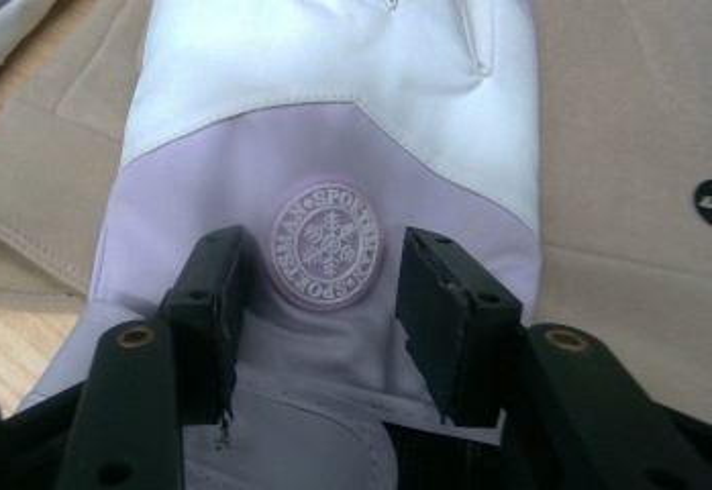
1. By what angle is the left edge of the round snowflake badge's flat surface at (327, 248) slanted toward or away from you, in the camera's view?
Toward me by 7°
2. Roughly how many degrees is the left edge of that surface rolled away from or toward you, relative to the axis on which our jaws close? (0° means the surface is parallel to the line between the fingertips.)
Toward me by 1°
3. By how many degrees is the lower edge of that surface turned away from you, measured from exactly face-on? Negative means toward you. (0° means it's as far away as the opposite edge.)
1
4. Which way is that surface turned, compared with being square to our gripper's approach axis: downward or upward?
Upward
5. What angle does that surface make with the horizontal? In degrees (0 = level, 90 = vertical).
21°
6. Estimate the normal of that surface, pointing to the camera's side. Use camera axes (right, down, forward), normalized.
(0.19, 0.02, -0.98)
